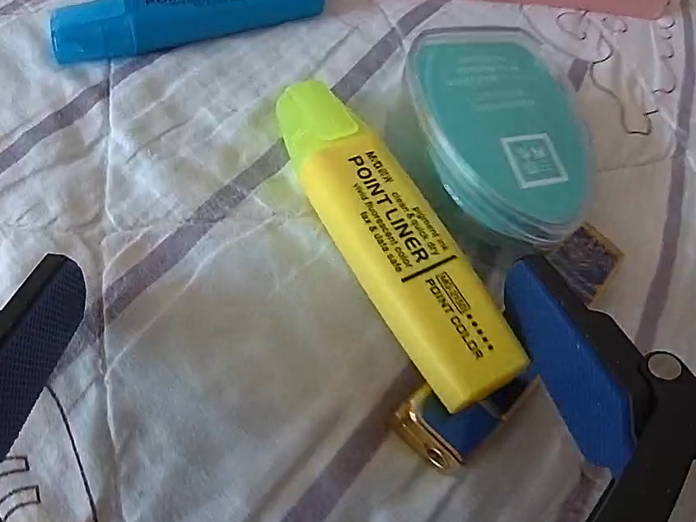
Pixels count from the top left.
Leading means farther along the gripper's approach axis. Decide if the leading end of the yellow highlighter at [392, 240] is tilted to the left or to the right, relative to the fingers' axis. To the left.
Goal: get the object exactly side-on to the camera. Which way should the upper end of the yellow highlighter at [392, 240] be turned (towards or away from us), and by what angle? Turn it 24 deg towards us.
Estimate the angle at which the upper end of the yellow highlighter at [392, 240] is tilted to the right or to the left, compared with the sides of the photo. 31 deg to the left.
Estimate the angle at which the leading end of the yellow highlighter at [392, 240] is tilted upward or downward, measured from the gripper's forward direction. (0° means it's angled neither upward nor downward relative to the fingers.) 31 deg upward.
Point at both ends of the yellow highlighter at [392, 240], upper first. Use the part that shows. [295, 83] and [486, 396]
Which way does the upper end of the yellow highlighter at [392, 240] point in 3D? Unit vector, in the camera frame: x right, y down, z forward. x=-0.44, y=-0.82, z=0.37
